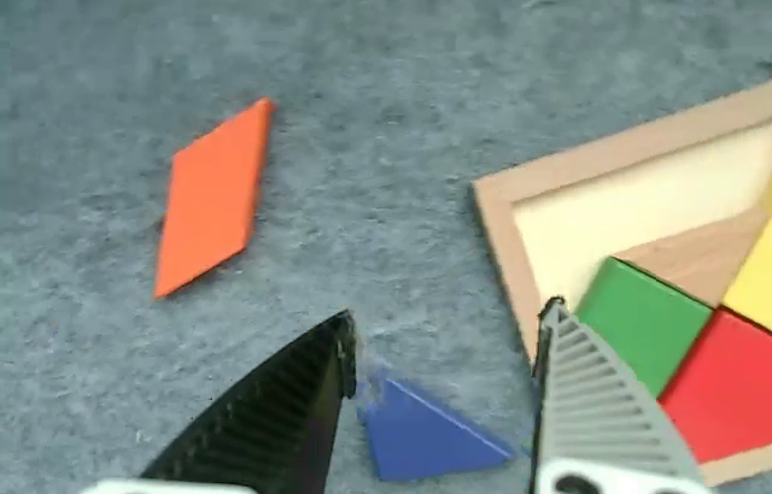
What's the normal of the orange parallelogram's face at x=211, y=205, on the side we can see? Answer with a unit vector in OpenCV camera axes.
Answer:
x=-0.05, y=0.13, z=-0.99
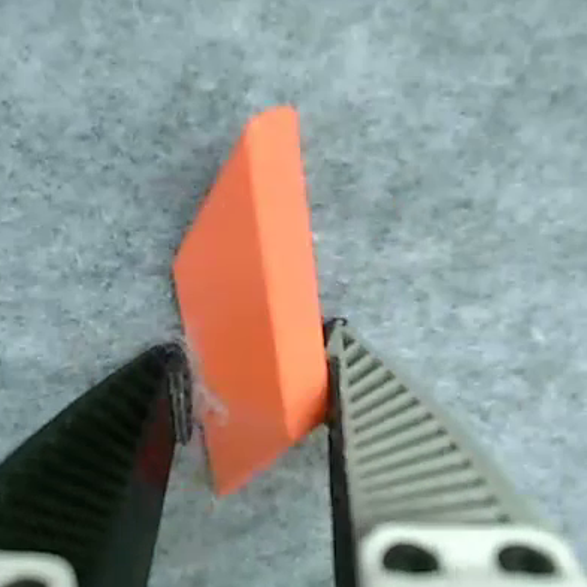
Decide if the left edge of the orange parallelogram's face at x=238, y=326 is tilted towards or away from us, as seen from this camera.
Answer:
away
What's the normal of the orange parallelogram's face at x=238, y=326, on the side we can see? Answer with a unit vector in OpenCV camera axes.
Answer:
x=-0.66, y=0.40, z=-0.64
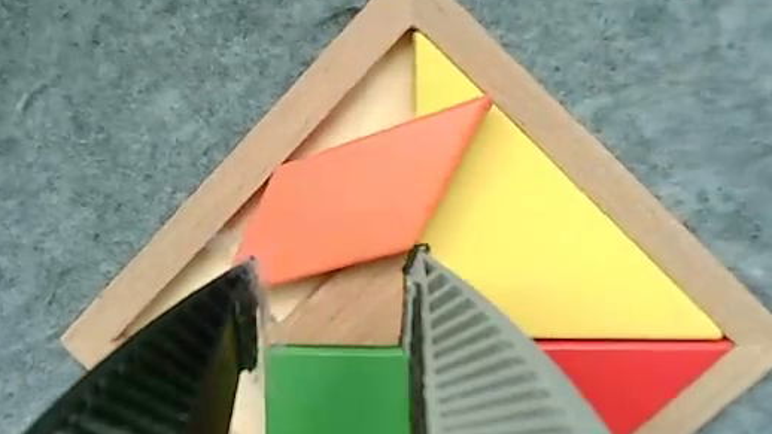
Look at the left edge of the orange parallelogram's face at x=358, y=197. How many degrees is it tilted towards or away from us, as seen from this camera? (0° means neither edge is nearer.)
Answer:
18° away
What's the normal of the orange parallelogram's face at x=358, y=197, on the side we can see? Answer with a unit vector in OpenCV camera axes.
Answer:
x=-0.27, y=0.13, z=-0.95
